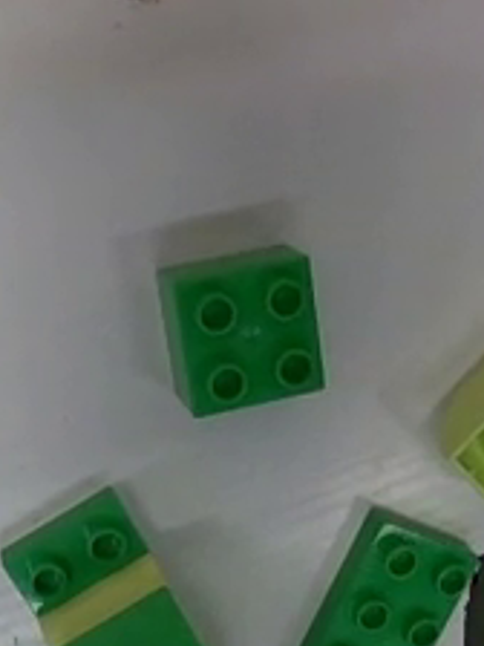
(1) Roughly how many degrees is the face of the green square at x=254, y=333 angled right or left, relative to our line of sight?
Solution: right by 15 degrees
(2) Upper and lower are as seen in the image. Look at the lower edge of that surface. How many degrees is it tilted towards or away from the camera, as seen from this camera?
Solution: away by 12 degrees
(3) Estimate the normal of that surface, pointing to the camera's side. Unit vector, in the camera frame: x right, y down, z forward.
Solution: (0.24, 0.19, -0.95)
